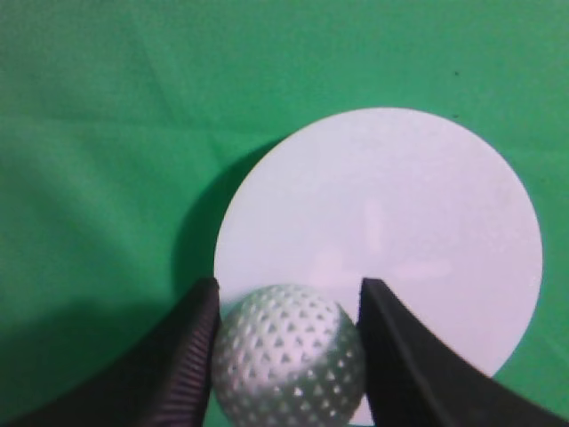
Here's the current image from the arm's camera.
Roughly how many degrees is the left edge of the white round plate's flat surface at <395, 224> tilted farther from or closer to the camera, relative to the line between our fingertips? Farther by 2°
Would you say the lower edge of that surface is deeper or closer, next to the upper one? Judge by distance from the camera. Deeper
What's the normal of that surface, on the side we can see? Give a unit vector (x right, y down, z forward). x=-0.05, y=0.17, z=-0.98
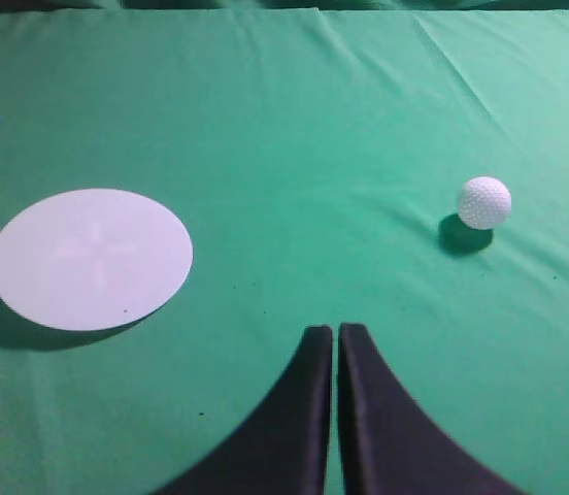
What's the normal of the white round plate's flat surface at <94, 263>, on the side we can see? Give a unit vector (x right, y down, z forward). x=0.14, y=-0.66, z=-0.74
